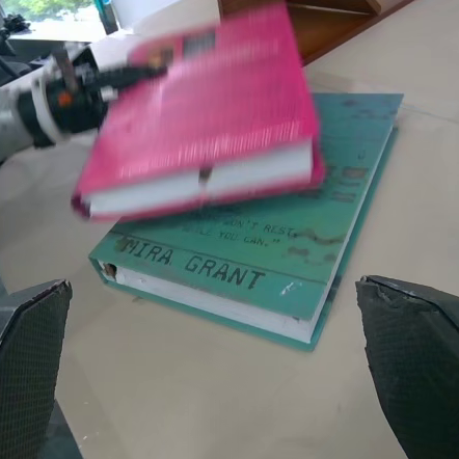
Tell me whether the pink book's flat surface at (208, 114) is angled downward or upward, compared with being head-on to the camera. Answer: up
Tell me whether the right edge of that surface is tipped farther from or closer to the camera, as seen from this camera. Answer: closer
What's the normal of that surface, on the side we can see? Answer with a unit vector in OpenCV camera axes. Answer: [-0.22, -0.69, -0.69]
